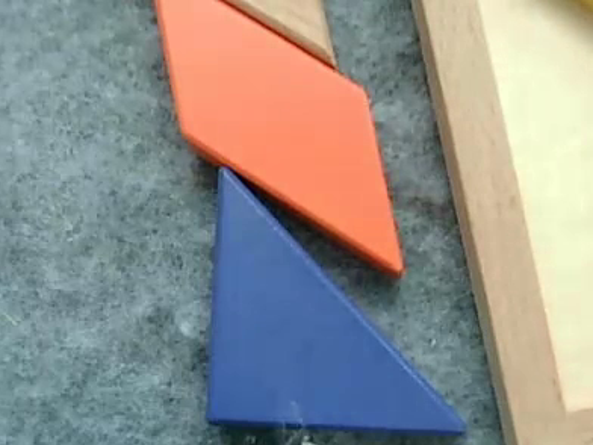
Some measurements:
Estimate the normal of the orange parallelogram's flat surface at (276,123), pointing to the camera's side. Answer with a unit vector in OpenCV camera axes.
(-0.05, -0.24, -0.97)

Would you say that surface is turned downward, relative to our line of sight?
no

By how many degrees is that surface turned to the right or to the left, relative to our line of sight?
5° left

